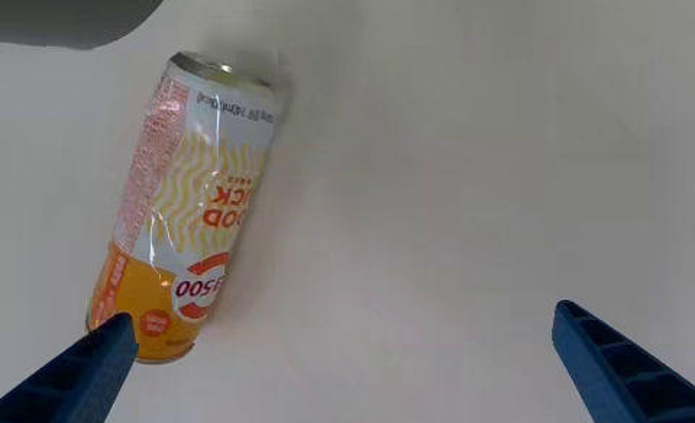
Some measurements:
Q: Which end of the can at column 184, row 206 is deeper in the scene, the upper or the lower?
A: Lower.
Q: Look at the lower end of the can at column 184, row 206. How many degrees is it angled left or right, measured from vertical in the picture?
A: Left by 17 degrees.
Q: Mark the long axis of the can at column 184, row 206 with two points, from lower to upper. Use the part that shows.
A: column 138, row 359 and column 227, row 64
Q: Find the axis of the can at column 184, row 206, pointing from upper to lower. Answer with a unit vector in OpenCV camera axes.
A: (-0.33, 0.91, 0.25)
